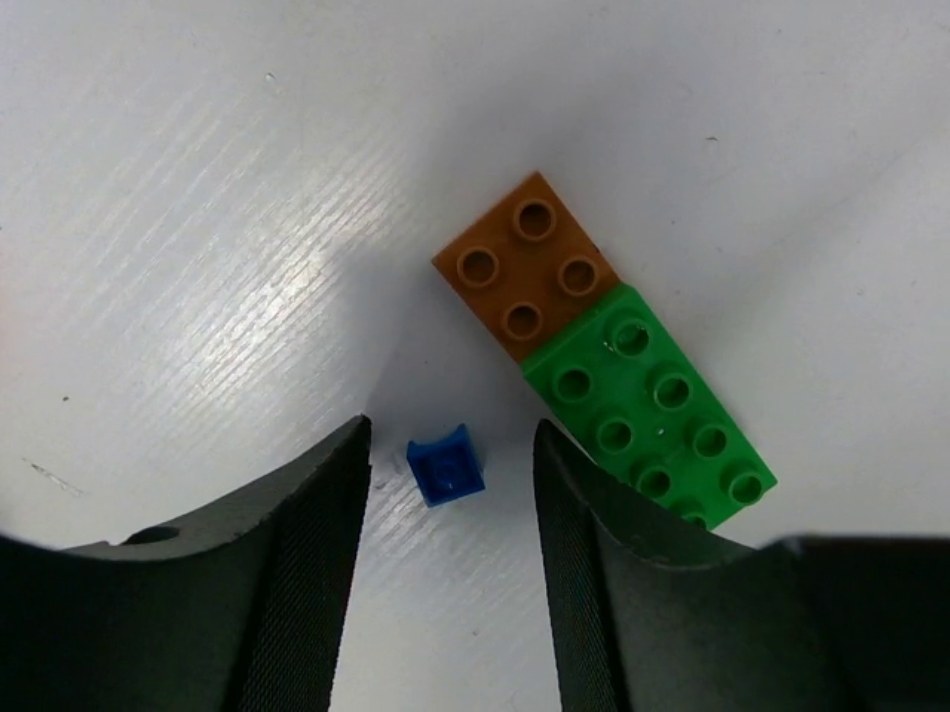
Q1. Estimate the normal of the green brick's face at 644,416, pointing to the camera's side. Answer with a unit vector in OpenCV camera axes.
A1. [0.03, 0.25, -0.97]

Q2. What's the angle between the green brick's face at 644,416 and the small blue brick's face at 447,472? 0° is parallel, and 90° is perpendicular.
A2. 1 degree.

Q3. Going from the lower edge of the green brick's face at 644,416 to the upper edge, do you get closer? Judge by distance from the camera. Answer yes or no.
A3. Yes.

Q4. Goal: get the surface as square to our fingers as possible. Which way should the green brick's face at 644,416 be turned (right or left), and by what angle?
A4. Turn it 3 degrees left.

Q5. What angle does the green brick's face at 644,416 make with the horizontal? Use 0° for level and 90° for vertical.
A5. 2 degrees.

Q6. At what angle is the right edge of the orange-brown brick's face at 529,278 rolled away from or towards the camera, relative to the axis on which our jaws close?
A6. 2 degrees towards the camera.

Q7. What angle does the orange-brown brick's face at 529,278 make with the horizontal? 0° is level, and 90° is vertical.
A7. 8 degrees.

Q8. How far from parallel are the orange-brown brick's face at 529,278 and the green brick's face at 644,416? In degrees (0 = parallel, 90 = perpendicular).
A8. 6 degrees.

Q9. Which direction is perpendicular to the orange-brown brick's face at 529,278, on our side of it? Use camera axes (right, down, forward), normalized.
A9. [-0.04, 0.17, -0.98]

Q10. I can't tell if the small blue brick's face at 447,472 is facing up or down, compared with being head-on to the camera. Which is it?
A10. Down.

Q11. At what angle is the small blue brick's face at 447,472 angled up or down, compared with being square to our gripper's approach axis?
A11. 36 degrees up.

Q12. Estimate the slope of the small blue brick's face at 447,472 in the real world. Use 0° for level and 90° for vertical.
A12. 3 degrees.

